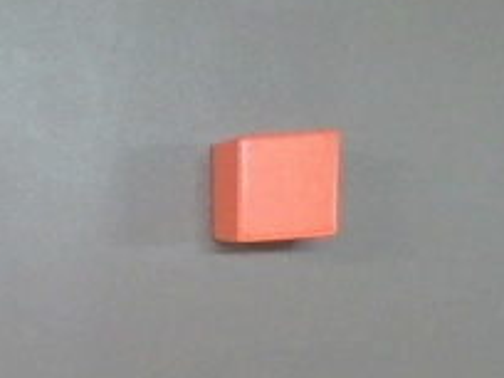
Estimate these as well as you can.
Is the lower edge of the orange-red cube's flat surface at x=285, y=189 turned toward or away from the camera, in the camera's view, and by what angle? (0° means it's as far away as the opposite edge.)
Toward the camera by 2 deg
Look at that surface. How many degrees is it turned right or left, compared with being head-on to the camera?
Right by 19 deg
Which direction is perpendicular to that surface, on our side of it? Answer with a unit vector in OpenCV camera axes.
[0.29, -0.03, -0.96]
